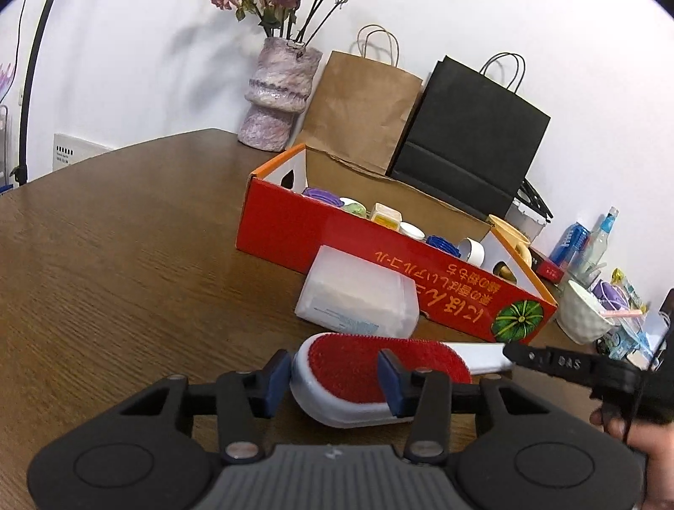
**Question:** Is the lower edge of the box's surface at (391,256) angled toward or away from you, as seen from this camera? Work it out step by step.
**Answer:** Normal (right, down, forward): (-0.10, 0.50, -0.86)
Result: Away.

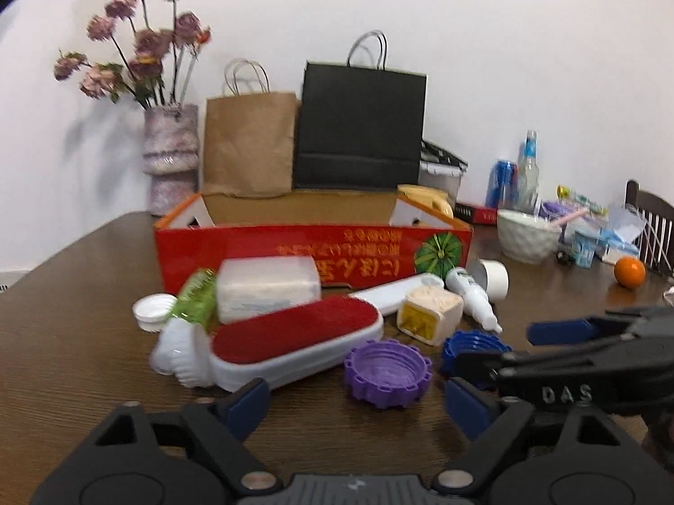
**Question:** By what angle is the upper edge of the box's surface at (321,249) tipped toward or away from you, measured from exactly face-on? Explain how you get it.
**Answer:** Normal (right, down, forward): (0.20, 0.34, -0.92)
Result: 20 deg toward.

